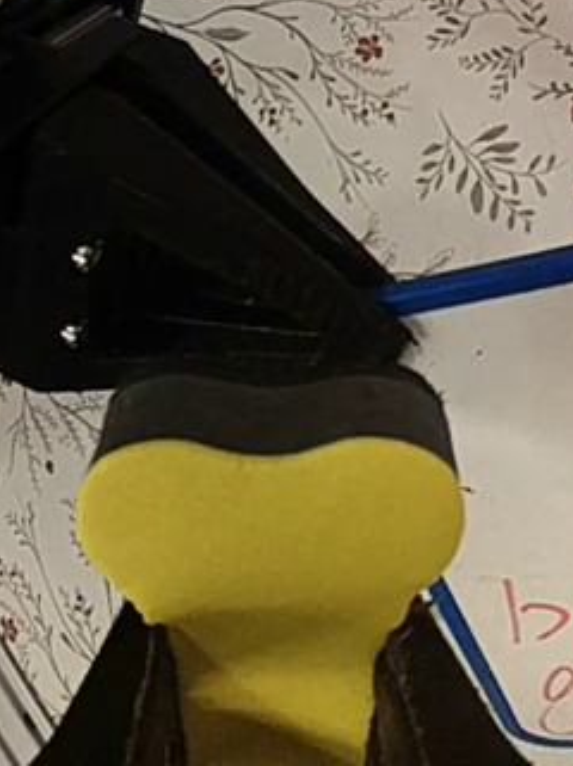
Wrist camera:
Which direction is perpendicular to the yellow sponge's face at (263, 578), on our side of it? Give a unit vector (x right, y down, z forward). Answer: x=0.00, y=0.45, z=-0.89
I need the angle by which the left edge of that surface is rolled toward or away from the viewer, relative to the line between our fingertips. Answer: away from the viewer by 1 degree
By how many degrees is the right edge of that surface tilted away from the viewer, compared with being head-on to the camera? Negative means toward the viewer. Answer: -2
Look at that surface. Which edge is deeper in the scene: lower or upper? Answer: the lower edge
